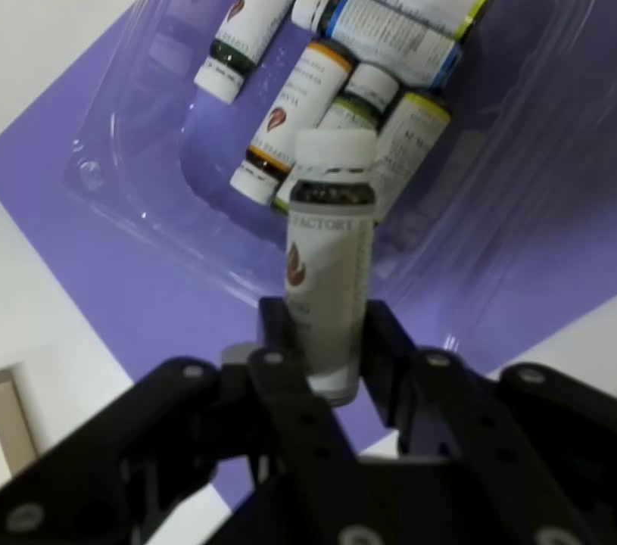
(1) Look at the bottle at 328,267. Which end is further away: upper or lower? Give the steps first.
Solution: Ends: upper 328,129; lower 329,404
Axis, lower to upper (right, down, forward): [-0.01, -0.98, -0.18]
Result: lower
